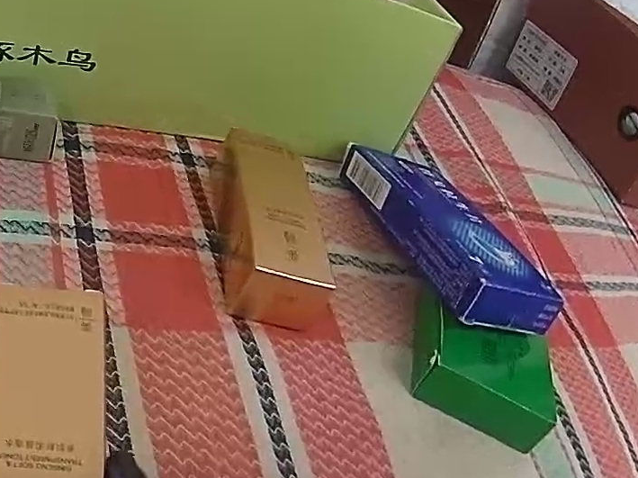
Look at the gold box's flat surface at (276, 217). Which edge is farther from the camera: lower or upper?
upper
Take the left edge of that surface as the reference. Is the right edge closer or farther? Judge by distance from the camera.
farther
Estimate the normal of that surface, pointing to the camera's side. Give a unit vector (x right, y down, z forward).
x=0.46, y=-0.69, z=-0.56
